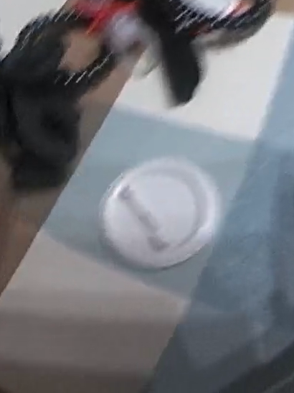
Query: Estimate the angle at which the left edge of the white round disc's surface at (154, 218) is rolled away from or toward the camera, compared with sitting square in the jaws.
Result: 13 deg away
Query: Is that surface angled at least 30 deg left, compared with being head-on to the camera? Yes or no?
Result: no
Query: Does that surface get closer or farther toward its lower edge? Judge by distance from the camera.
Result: closer
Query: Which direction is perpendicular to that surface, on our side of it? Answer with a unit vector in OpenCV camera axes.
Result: (-0.26, -0.37, -0.89)
